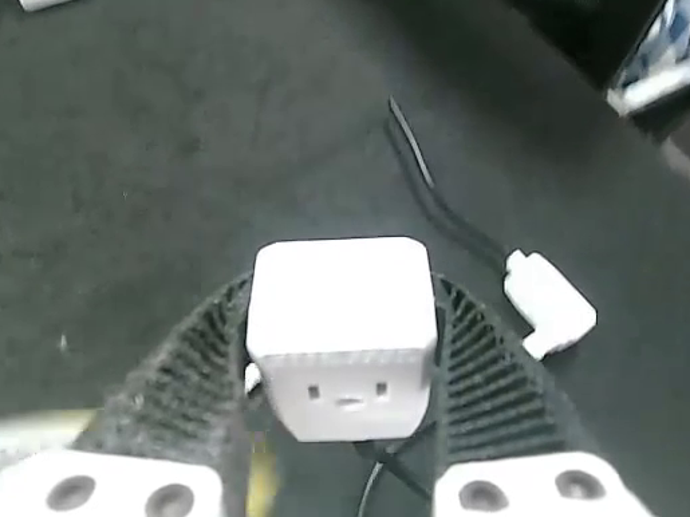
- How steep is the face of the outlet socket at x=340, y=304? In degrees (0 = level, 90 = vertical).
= 12°
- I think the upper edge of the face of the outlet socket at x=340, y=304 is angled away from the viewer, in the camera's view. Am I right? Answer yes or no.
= yes
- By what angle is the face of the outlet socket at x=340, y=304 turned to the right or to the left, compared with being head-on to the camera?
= 0°
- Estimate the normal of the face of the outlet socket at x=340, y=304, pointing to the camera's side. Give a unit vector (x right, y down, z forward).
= [0.00, -0.47, -0.88]
